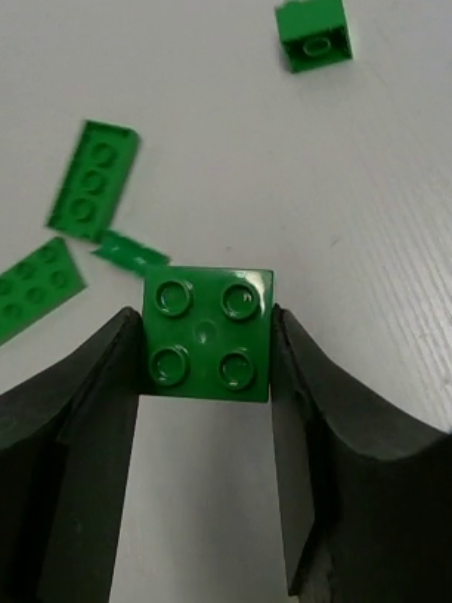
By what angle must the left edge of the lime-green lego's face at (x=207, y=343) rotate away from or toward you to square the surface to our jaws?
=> Turn it 4° toward me.
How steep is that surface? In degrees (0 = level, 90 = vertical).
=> 15°.
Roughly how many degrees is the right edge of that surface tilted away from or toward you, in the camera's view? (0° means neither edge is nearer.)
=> 7° toward me.
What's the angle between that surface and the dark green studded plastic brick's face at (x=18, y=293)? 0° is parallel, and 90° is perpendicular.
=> 12°.
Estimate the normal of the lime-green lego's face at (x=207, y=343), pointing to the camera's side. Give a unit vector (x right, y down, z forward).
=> [-0.09, 0.00, -1.00]
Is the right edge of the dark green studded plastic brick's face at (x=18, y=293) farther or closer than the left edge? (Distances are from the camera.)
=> Closer.
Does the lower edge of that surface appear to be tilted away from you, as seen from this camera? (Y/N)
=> N
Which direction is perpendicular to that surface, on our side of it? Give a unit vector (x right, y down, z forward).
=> [-0.27, -0.10, -0.96]
